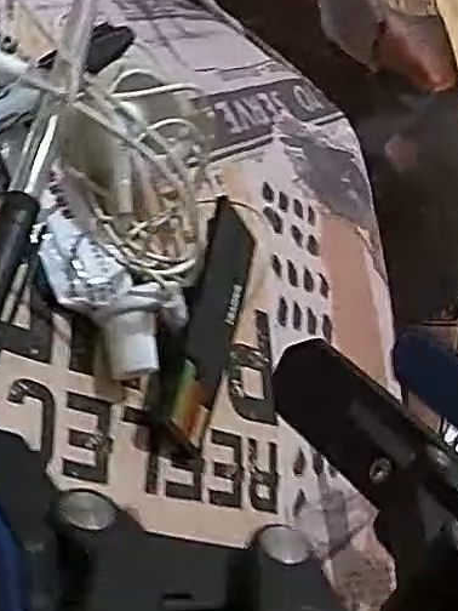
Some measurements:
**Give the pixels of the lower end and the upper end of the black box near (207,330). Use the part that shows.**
(163,456) and (241,201)

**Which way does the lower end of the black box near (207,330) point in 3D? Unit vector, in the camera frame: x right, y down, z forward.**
x=-0.23, y=0.83, z=-0.51

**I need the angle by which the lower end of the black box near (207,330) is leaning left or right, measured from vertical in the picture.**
17° left.

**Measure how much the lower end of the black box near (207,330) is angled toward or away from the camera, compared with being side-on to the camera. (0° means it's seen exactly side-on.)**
30° toward.

